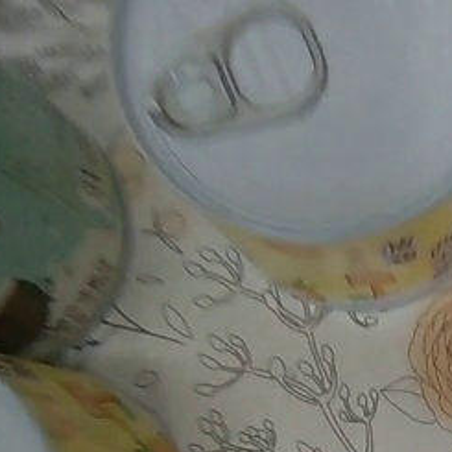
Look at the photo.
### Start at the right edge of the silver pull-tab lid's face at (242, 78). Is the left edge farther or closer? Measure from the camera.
farther

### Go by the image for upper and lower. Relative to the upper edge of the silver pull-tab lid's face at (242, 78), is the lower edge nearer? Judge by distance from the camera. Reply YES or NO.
YES

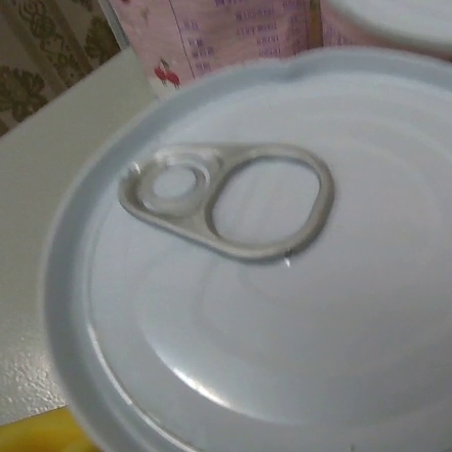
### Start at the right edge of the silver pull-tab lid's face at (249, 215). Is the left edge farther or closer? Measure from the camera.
farther

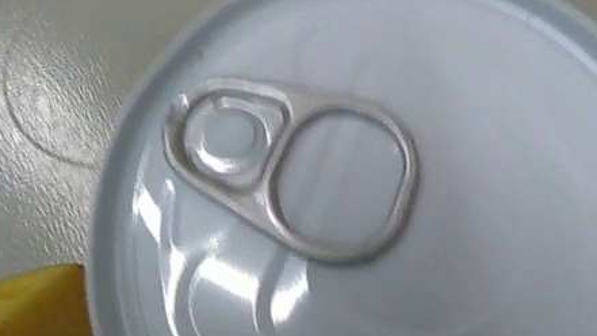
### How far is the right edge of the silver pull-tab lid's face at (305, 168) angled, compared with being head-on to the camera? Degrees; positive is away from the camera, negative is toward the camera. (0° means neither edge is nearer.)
-7

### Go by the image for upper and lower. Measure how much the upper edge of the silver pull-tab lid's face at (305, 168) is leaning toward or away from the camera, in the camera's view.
17 degrees away

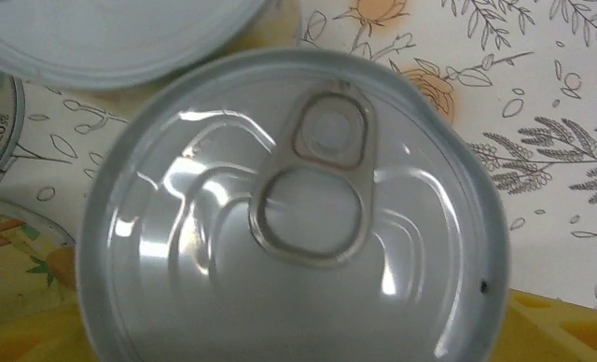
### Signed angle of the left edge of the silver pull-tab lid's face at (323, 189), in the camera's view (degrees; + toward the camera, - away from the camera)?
5

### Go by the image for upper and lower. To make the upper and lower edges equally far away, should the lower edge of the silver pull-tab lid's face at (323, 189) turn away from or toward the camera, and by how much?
turn it 5 degrees away from the camera

